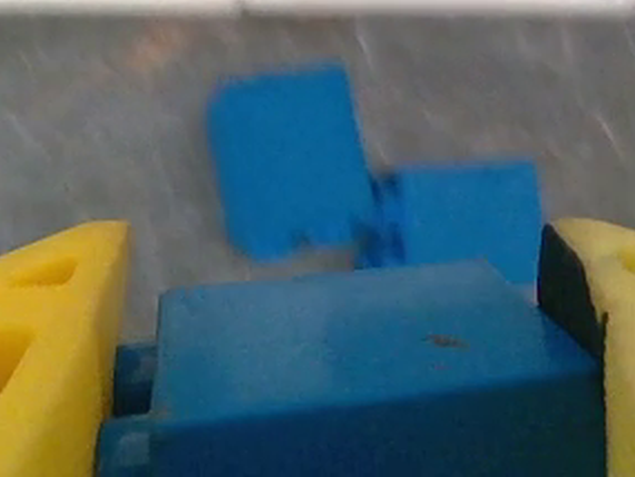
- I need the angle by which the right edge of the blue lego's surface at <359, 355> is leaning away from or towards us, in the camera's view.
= Towards by 4°
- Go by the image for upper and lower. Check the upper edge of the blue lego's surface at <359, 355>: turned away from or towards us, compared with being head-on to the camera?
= Away
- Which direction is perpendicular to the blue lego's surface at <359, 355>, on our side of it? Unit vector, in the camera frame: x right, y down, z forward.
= x=-0.05, y=-0.92, z=-0.38
